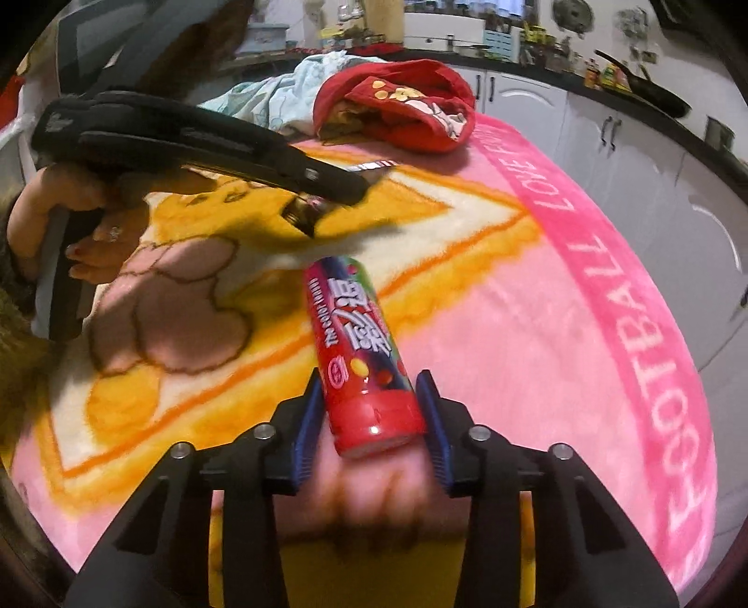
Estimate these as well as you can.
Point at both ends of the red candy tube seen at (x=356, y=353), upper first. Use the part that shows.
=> (x=325, y=257) and (x=389, y=448)
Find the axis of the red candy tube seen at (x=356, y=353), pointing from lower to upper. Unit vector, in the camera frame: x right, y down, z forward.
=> x=-0.31, y=-0.74, z=0.59
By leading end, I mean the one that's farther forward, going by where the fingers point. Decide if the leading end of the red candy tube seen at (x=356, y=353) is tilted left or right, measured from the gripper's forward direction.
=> left
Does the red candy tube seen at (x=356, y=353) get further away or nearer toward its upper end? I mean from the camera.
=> further away
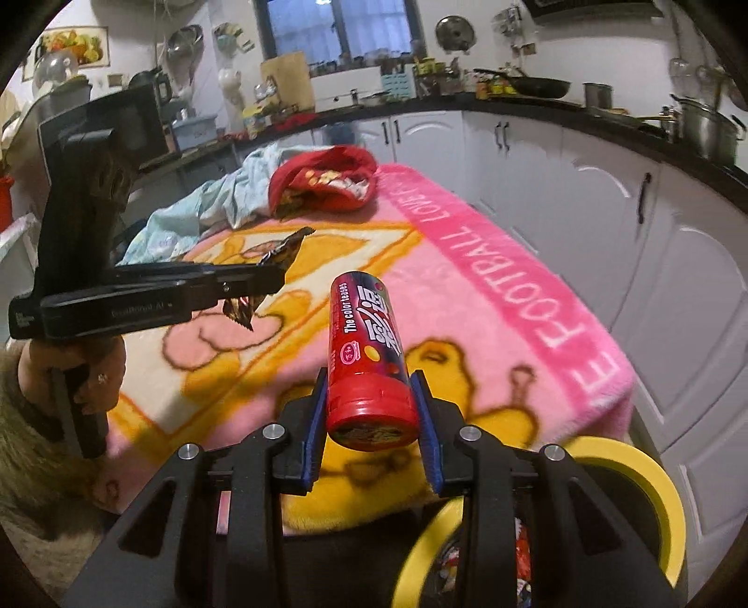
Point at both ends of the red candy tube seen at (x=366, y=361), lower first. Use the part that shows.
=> (x=373, y=451) and (x=361, y=270)
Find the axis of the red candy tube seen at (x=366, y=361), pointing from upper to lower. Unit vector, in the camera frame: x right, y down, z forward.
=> x=0.07, y=0.60, z=-0.80
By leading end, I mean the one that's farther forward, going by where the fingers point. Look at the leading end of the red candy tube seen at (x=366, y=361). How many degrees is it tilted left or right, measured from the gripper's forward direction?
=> left by 4°
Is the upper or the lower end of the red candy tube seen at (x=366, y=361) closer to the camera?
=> lower
